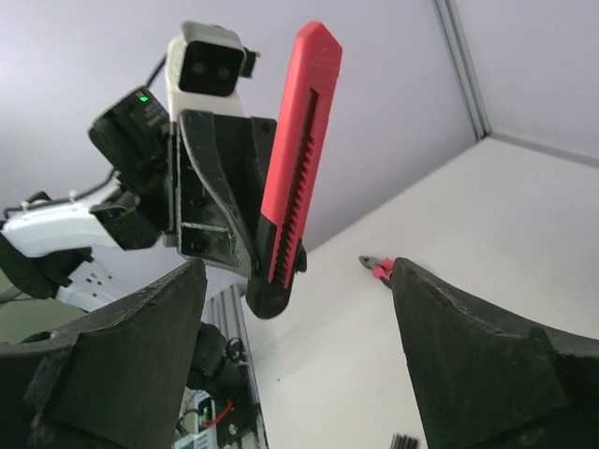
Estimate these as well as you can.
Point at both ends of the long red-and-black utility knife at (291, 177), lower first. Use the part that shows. (267, 319) and (318, 22)
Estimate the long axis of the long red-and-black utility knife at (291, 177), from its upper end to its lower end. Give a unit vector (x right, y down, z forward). (-0.17, 0.87, 0.47)
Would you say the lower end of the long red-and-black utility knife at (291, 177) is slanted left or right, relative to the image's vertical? Left.
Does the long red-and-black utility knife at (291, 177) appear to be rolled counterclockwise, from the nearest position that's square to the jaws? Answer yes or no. No.
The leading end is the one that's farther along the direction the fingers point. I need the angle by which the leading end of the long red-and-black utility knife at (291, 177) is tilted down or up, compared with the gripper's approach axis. 67 deg up.
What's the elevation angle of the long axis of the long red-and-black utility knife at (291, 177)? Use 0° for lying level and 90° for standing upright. 51 deg.
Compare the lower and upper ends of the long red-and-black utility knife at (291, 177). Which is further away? The lower end.
